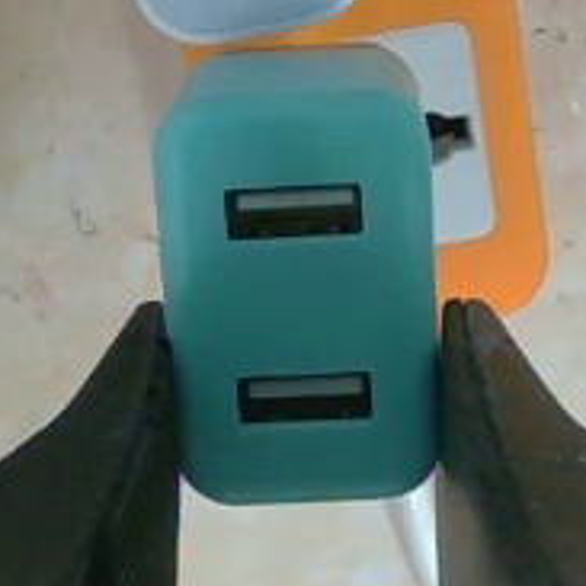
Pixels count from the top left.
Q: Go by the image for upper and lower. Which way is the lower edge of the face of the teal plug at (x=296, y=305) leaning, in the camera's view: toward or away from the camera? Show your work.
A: Normal (right, down, forward): x=0.00, y=0.27, z=-0.96
Result: away from the camera
